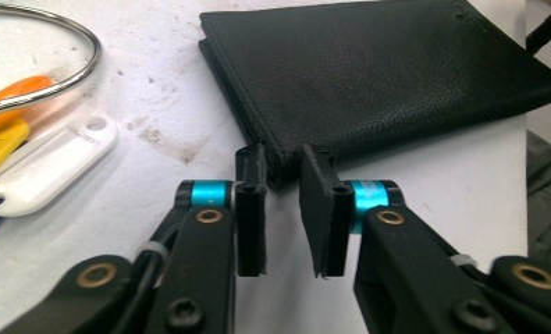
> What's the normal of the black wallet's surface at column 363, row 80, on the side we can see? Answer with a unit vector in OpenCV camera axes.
x=0.21, y=-0.49, z=-0.84
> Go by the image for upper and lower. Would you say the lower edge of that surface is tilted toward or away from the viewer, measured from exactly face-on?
Toward
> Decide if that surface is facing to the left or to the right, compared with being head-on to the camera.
Right
